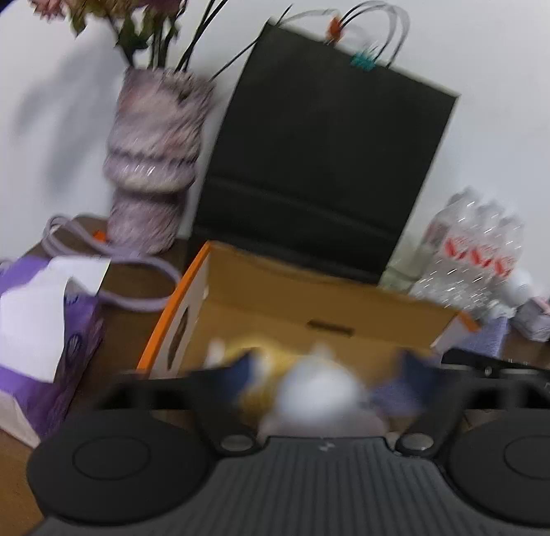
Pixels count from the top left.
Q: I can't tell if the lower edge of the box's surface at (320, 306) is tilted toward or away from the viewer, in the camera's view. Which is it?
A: away from the viewer
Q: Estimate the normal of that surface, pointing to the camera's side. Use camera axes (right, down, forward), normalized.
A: (-0.04, 0.45, -0.89)
